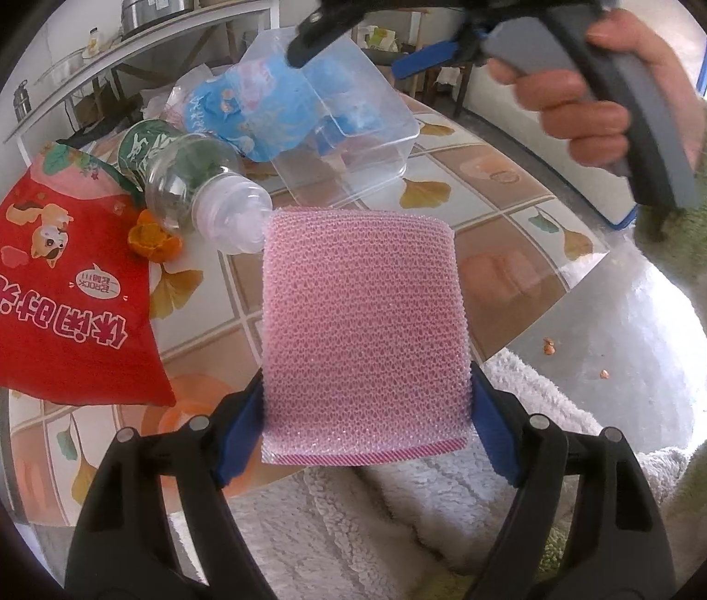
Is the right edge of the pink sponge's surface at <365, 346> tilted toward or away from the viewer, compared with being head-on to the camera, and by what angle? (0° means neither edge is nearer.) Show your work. Normal (right, down, forward): (0.03, -0.16, -0.99)
Result: Away by 4°
